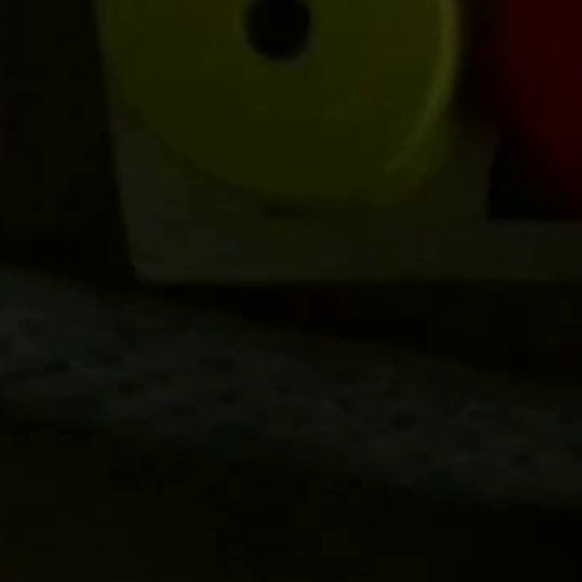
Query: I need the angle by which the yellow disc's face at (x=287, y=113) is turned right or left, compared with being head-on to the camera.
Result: 13 degrees left.
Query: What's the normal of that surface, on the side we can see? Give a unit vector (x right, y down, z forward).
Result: [-0.22, 0.09, -0.97]
